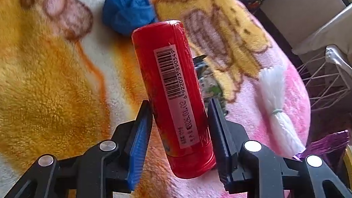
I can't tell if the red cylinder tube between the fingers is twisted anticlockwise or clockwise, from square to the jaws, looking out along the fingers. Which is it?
anticlockwise
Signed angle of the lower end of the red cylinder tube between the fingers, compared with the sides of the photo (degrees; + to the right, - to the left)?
16
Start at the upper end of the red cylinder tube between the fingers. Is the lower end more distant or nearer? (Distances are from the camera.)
more distant
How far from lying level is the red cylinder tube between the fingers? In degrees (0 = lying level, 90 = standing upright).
23 degrees
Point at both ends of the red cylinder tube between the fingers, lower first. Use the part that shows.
(x=197, y=177) and (x=154, y=22)
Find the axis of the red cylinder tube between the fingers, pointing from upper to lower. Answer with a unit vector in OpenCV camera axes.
x=0.26, y=0.95, z=0.16
